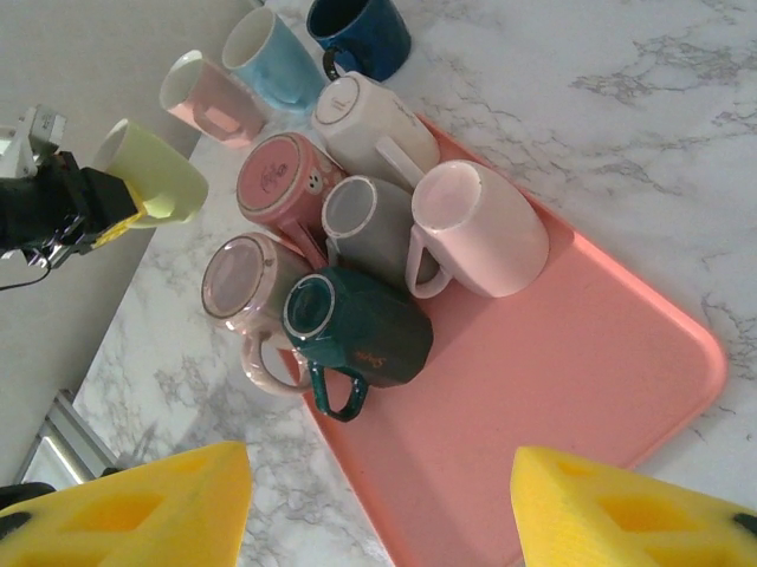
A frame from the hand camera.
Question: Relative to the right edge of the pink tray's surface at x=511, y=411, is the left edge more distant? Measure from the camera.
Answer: Yes

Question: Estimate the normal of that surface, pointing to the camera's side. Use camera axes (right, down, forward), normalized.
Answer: [-0.53, -0.32, -0.78]

